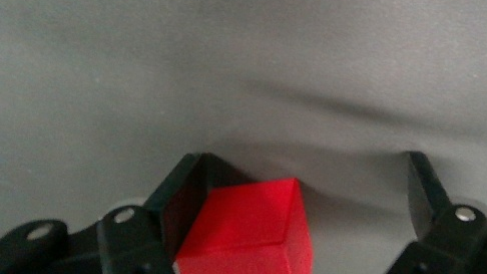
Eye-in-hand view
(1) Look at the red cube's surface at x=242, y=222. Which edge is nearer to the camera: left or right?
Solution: right
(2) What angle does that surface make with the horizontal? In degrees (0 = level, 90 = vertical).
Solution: 90 degrees
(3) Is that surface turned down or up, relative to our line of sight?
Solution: up
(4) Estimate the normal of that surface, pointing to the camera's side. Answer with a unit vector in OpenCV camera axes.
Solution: [-0.20, -0.90, -0.39]
